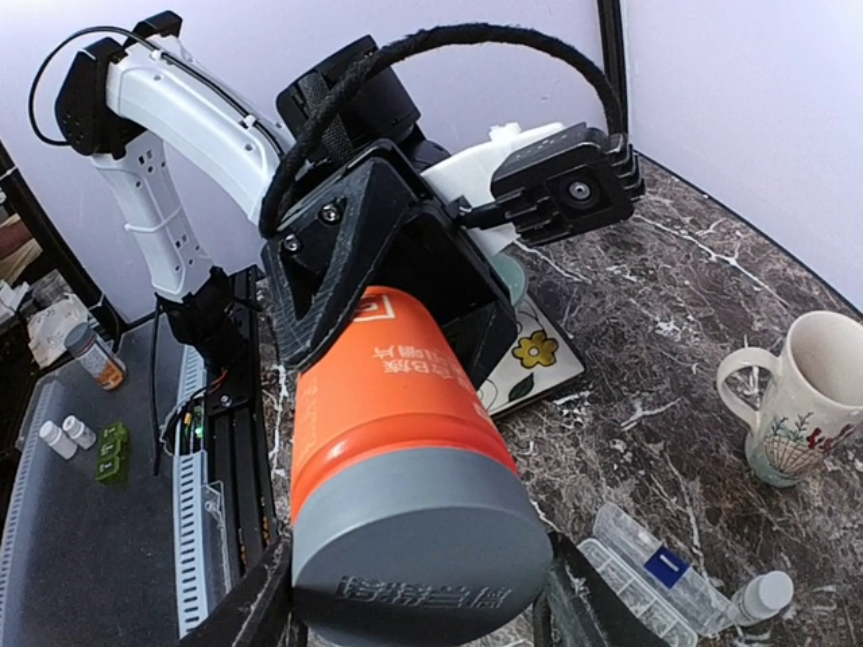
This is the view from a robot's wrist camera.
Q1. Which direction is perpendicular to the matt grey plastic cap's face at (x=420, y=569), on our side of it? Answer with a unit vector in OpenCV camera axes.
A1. [0.19, 0.33, -0.93]

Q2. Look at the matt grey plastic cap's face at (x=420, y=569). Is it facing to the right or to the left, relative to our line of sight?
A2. to the right

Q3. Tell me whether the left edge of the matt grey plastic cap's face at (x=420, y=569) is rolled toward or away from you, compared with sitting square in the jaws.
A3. toward me

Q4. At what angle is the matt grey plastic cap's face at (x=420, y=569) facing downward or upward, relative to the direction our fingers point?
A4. upward by 6 deg

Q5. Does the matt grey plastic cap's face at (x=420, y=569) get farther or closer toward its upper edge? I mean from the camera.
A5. closer

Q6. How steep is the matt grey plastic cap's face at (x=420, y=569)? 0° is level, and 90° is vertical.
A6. 68 deg

